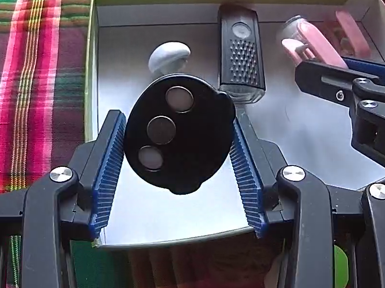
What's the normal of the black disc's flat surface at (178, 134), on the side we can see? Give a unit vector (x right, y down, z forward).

(-0.02, 0.18, -0.98)

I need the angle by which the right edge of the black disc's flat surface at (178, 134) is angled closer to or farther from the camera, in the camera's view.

4° closer to the camera

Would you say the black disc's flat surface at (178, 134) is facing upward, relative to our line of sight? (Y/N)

N

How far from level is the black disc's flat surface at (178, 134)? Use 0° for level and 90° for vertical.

33°

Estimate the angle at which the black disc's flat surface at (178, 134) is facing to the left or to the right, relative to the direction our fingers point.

6° to the left

